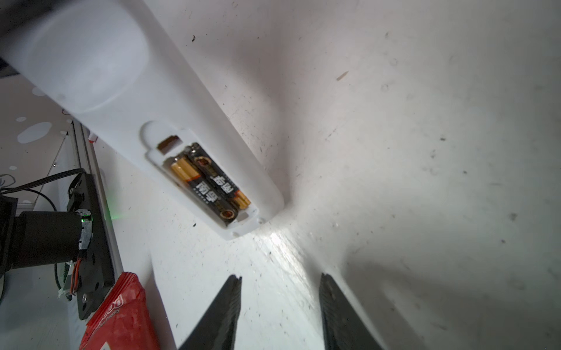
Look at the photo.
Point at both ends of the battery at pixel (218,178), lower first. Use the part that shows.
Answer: (246,208) and (188,145)
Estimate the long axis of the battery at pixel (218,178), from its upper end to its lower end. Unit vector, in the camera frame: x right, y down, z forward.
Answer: x=0.51, y=0.68, z=0.53
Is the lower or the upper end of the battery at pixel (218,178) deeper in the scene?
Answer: Lower
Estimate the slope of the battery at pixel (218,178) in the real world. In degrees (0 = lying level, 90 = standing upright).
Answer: 54 deg
